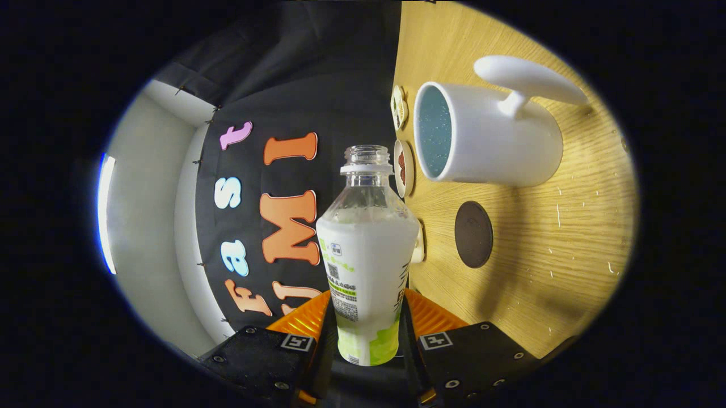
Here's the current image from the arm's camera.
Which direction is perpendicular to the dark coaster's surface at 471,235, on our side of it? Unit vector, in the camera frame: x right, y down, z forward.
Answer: [-1.00, 0.02, 0.00]
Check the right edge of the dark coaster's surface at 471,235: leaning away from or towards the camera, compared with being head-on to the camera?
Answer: towards
